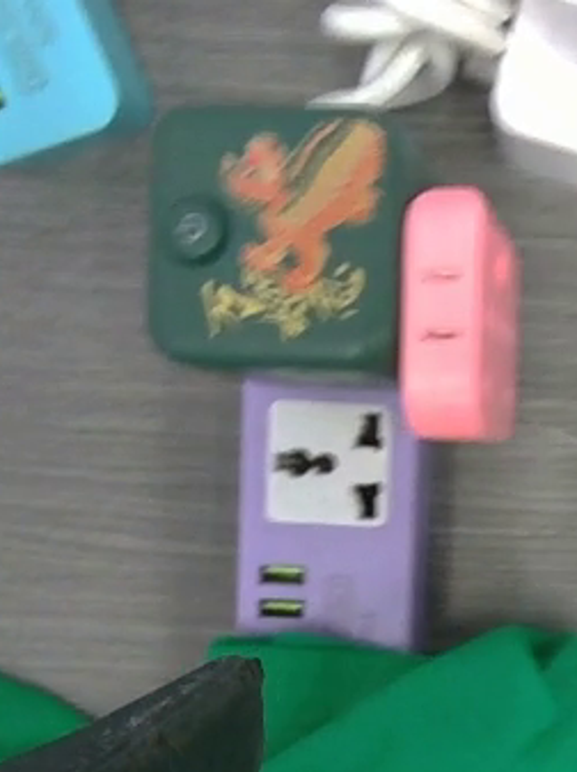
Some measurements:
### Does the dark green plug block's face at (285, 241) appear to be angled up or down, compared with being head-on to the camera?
up

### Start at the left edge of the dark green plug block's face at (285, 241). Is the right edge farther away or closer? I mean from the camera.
closer

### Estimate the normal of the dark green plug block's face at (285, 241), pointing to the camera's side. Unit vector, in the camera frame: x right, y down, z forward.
x=-0.35, y=-0.08, z=-0.93

